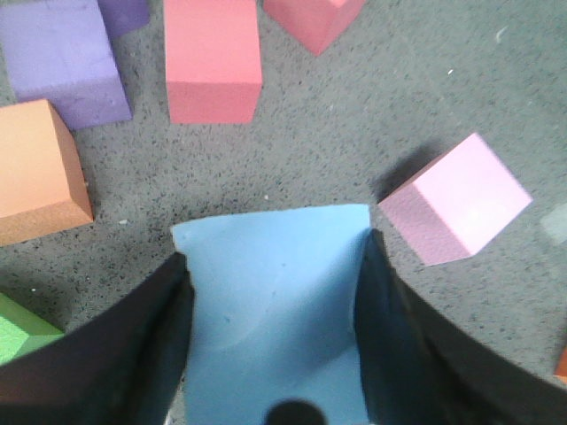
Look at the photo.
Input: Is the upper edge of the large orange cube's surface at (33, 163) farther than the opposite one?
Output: Yep.
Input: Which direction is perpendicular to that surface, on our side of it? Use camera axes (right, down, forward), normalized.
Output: (0.20, -0.21, -0.96)
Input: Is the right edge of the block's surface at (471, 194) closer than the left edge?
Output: Nope.
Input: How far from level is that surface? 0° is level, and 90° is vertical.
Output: 1°.
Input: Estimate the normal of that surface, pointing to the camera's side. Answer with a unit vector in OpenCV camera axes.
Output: (0.21, -0.23, -0.95)
